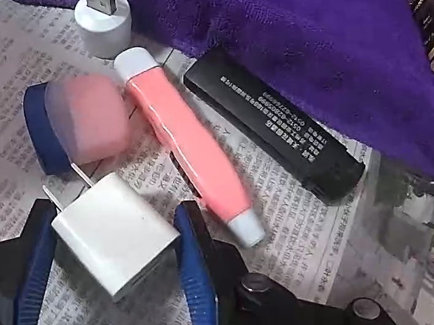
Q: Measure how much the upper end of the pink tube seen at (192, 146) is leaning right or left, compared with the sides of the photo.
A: left by 34 degrees
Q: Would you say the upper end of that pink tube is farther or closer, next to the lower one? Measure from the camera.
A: farther
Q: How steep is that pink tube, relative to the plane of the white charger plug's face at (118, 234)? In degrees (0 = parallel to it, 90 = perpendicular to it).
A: 3 degrees
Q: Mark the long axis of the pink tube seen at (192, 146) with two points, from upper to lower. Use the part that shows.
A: (125, 50) and (256, 244)
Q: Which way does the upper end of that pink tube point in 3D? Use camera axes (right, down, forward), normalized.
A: (-0.56, -0.80, 0.21)
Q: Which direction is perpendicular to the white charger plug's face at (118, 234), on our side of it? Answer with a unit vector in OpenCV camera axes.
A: (0.19, -0.42, -0.89)
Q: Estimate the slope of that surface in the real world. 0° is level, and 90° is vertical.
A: 0 degrees
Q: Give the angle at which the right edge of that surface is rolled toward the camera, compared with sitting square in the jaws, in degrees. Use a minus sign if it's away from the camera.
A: 3
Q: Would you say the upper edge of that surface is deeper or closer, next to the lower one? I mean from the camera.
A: deeper
